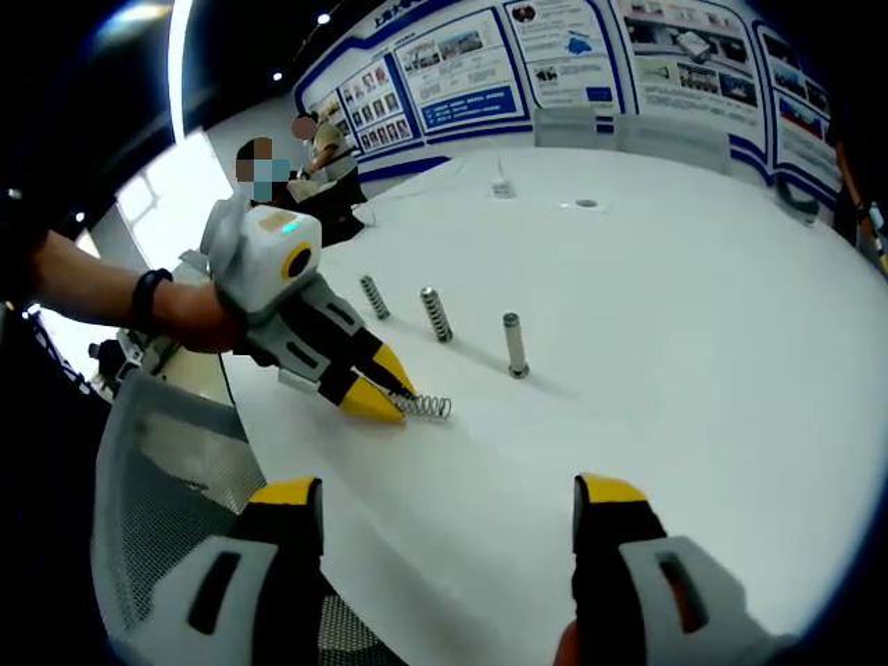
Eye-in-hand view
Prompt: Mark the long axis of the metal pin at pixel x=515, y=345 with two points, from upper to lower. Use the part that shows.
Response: x=510, y=312 and x=519, y=378

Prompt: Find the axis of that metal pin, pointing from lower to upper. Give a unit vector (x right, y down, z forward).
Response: [-0.27, -0.71, -0.65]

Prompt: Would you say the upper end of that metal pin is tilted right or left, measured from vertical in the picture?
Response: left

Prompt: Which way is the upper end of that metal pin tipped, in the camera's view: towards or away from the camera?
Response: towards

